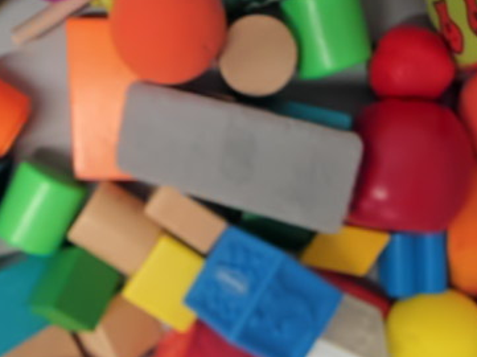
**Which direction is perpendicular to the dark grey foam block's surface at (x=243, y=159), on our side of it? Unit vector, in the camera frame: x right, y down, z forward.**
x=-0.24, y=0.16, z=-0.96

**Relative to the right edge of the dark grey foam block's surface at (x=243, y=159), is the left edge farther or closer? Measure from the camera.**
Farther

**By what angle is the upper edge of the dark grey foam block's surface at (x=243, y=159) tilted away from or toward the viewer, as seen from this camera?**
8 deg toward the viewer

